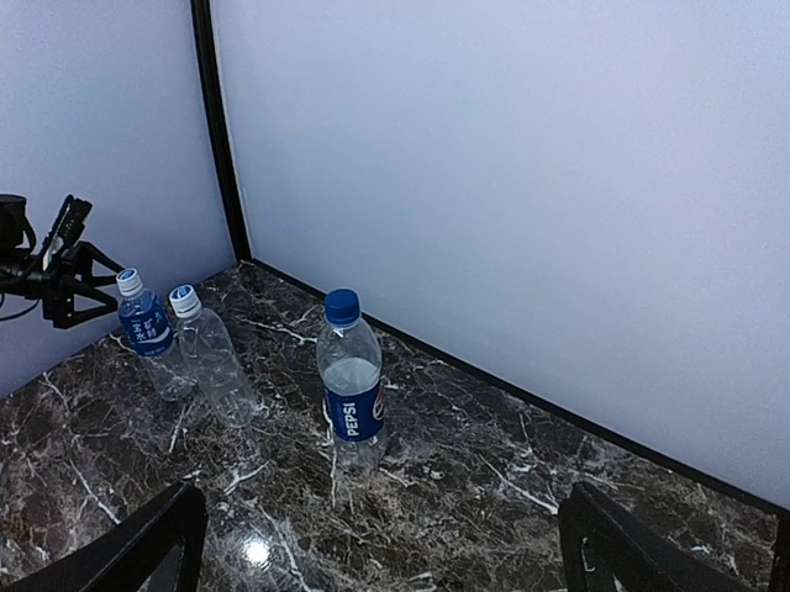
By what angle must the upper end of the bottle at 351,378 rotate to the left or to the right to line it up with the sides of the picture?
Turn it to the right by 7 deg
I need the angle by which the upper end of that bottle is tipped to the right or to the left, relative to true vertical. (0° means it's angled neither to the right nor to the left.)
To the right by 1 deg
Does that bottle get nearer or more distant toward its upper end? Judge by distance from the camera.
Nearer
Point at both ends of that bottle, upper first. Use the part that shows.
341,289 and 362,468
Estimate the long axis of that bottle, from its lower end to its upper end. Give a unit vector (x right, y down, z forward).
x=-0.03, y=-0.87, z=-0.49
